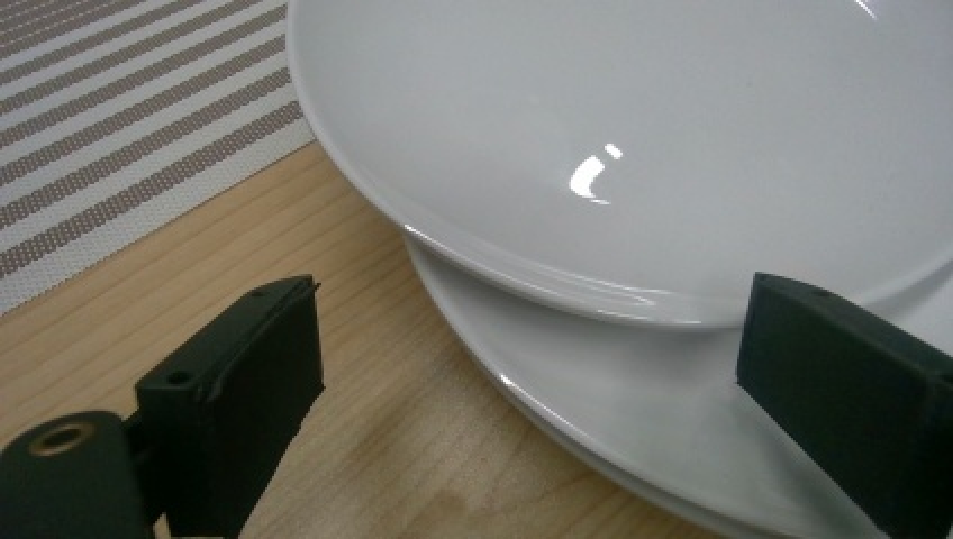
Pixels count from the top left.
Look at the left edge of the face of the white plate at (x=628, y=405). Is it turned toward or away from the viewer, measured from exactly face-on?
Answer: toward the viewer
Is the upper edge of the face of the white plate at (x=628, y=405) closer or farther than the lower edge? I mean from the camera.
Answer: farther
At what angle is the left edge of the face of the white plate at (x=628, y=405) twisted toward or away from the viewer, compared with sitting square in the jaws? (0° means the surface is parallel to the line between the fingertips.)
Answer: toward the viewer by 6°
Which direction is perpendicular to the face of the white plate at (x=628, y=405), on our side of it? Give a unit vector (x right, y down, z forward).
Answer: x=0.10, y=-0.55, z=-0.83
